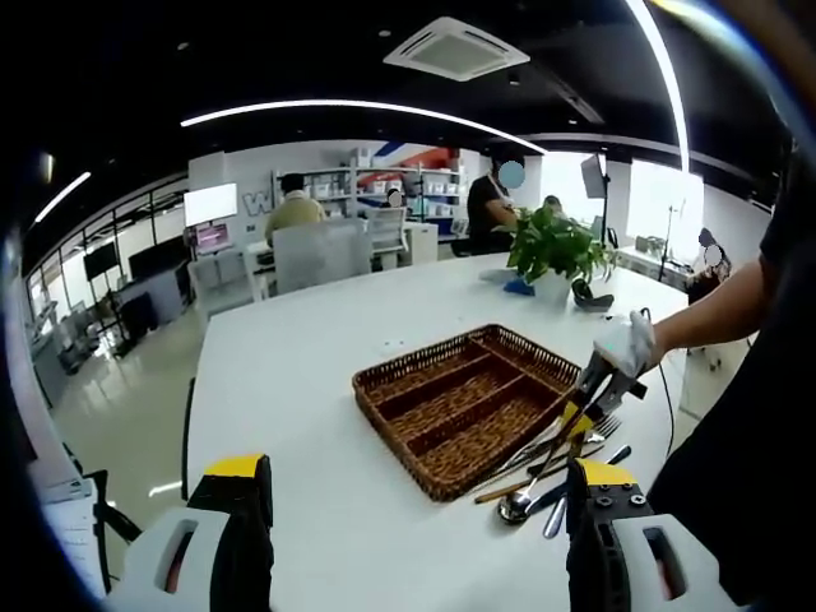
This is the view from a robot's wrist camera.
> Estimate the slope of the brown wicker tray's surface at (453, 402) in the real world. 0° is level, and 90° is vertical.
2 degrees
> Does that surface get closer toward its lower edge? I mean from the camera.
Yep
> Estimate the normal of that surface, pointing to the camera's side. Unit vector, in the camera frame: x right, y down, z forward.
[-0.03, -0.91, -0.41]
